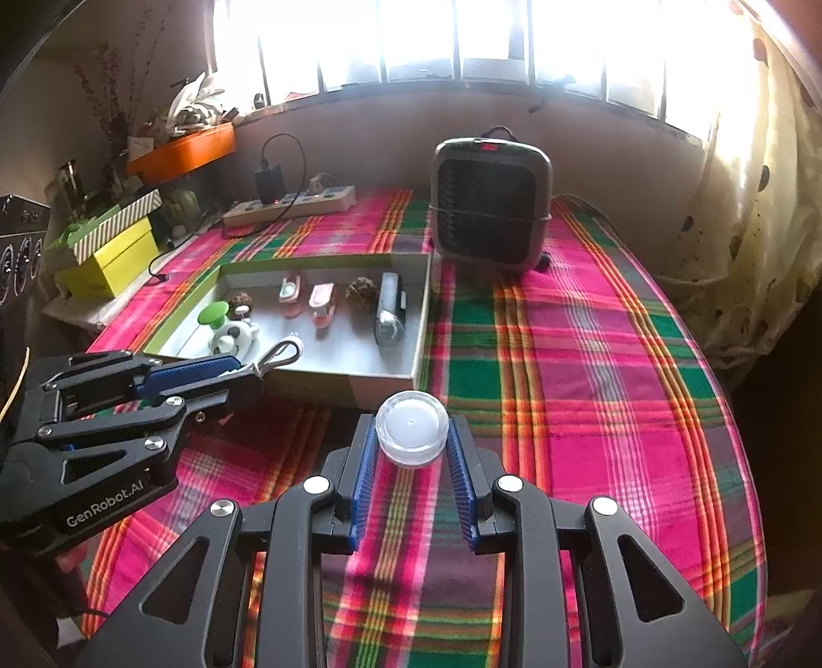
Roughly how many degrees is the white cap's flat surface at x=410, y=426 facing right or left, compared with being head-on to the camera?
6 deg left
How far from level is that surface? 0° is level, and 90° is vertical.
8 deg
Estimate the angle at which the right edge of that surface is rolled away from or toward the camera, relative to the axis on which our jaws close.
6 deg toward the camera
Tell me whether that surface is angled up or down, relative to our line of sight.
up
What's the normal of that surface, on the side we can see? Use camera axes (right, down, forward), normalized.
x=-0.10, y=-0.64, z=-0.76
